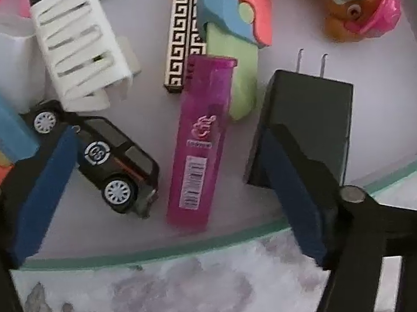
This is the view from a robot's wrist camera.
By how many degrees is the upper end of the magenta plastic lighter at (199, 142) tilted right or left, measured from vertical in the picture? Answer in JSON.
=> {"direction": "right", "degrees": 10}
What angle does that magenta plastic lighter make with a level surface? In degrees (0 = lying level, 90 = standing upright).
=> 22 degrees
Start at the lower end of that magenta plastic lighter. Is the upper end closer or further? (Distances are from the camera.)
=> Closer
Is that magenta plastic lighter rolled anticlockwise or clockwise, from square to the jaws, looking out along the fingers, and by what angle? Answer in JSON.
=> {"direction": "clockwise", "degrees": 8}
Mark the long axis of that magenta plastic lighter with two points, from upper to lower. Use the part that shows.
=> (213, 55) and (183, 227)
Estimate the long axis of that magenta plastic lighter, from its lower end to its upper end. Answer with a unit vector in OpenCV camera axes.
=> (0.16, -0.91, -0.38)
